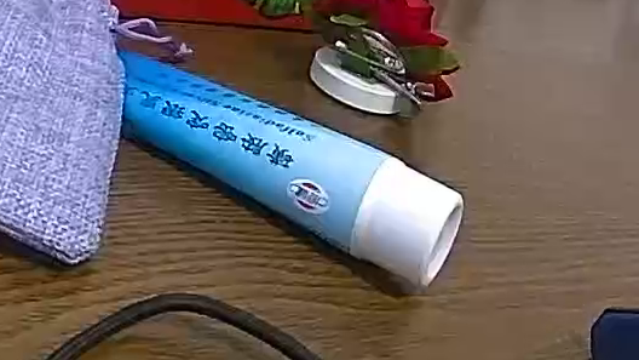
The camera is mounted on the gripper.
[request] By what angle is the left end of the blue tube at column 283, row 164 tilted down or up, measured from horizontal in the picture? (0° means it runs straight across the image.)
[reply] Up by 26°.
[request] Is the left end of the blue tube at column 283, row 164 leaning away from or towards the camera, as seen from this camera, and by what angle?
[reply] Away by 21°.
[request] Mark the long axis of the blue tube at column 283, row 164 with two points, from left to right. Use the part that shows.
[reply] column 109, row 84 and column 452, row 251
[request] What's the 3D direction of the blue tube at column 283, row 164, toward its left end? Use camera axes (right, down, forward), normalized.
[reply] x=-0.87, y=-0.40, z=0.30
